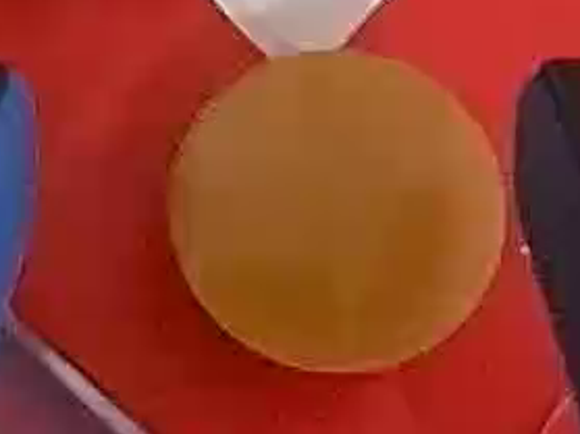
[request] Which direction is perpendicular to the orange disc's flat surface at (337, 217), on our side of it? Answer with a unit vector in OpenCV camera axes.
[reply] (0.07, -0.08, -0.99)
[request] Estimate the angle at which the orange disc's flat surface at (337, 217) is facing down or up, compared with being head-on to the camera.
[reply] 5 degrees up
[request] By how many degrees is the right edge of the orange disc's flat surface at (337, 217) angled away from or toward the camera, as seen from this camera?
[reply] 6 degrees away from the camera
